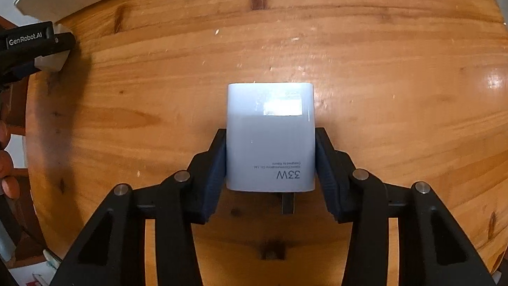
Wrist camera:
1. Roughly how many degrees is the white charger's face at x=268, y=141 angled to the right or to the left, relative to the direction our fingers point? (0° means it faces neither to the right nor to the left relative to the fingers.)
To the left by 5 deg.
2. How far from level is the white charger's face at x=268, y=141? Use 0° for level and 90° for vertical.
1 deg.
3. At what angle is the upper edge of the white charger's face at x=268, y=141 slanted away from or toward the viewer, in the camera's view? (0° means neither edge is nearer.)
Toward the viewer by 4 deg.
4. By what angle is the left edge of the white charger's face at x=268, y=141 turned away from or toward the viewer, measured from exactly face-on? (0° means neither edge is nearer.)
Away from the viewer by 5 deg.
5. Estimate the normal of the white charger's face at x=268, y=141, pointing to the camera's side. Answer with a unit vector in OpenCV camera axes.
[-0.15, 0.08, -0.98]
